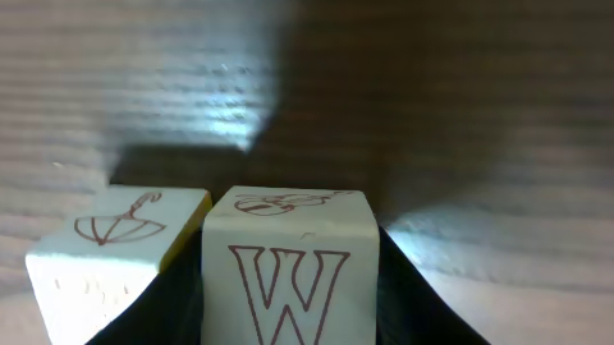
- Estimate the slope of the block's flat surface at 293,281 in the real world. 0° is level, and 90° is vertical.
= 14°
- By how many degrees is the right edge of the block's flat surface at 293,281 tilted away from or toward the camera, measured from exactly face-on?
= 3° toward the camera
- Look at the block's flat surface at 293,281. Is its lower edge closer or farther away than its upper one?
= Farther away
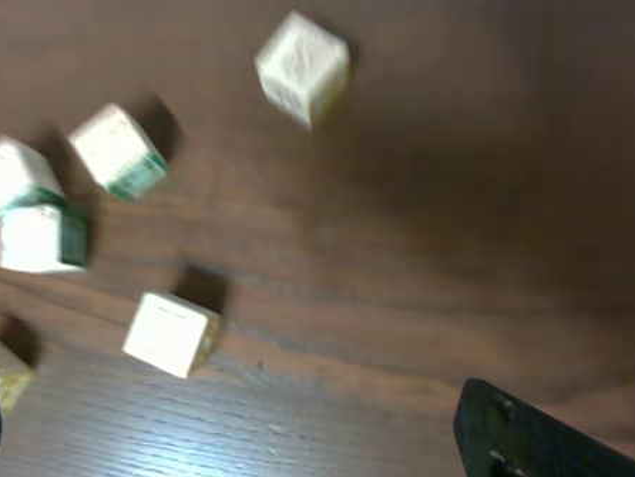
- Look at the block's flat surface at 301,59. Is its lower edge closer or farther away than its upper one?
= Closer
